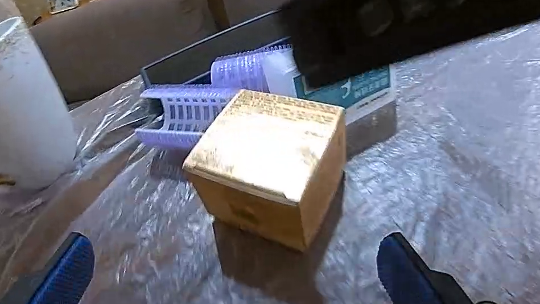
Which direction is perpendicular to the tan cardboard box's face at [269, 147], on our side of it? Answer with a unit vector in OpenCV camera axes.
[-0.15, -0.64, -0.76]

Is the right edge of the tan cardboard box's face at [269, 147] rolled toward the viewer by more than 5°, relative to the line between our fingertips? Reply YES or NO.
YES

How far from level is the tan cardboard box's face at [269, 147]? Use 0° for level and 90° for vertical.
3°.

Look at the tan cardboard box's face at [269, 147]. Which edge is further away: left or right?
The left edge.

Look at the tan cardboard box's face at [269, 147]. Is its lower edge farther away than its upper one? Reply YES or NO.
NO

